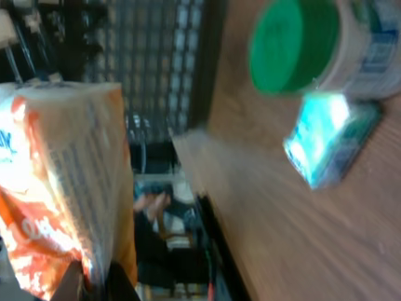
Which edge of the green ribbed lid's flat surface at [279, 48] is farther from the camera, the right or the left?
left
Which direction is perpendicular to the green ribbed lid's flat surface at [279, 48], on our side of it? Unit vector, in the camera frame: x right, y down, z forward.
(-0.93, -0.03, -0.36)
